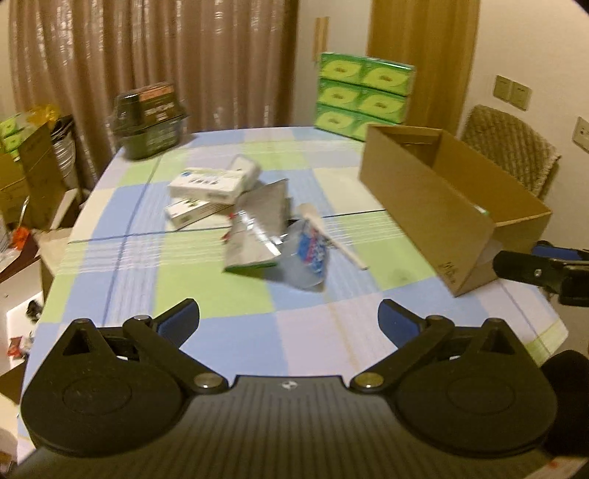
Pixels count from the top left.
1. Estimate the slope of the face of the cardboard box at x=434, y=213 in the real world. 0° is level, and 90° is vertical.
88 deg
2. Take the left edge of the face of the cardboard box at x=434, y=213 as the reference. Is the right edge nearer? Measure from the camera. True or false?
true
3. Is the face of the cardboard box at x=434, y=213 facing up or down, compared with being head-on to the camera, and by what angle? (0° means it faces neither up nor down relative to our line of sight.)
down by 11 deg
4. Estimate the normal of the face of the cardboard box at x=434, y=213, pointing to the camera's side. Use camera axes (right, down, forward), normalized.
[-0.96, 0.17, -0.22]
